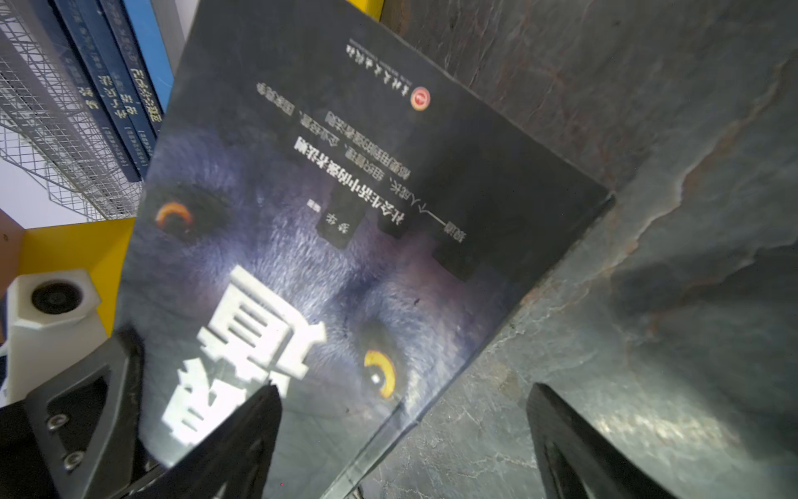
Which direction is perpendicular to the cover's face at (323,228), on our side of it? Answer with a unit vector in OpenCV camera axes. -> [-0.27, 0.26, -0.93]
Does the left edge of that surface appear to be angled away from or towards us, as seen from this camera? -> away
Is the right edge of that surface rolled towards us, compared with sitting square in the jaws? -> yes
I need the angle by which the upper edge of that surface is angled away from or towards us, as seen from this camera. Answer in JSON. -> {"direction": "towards", "degrees": 13}
